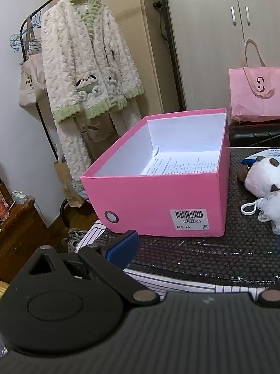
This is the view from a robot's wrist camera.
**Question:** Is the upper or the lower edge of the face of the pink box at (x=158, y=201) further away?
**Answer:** Lower

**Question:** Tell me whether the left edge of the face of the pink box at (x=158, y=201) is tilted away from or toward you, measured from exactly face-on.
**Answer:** Away

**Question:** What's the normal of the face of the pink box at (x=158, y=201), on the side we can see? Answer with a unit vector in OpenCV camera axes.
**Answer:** x=-0.37, y=0.58, z=-0.73

